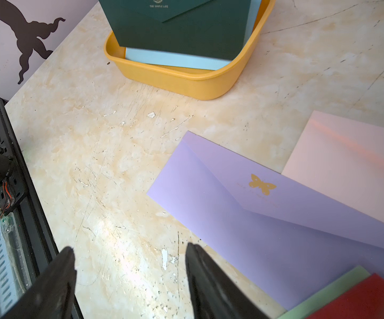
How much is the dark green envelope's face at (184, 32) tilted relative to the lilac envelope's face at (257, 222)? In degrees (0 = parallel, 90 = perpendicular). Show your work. Normal (right, down, forward): [-0.35, 0.87, -0.34]
Other normal: [-0.12, -0.36, -0.93]
Result: 88 degrees
